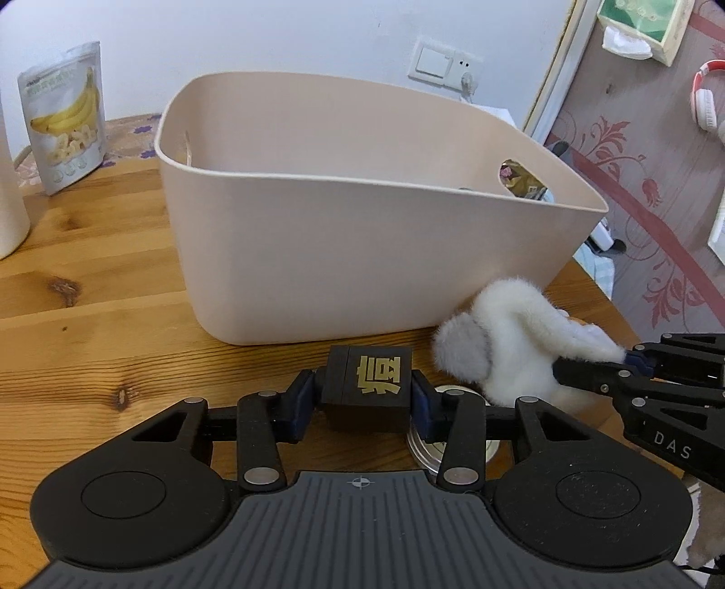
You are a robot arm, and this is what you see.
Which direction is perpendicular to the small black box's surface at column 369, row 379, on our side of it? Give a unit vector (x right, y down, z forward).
x=-0.08, y=-0.71, z=-0.70
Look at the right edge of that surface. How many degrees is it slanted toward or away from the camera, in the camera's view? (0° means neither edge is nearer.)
toward by 4 deg
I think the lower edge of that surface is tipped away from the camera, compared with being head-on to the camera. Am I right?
nope
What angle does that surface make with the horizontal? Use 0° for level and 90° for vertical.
18 deg
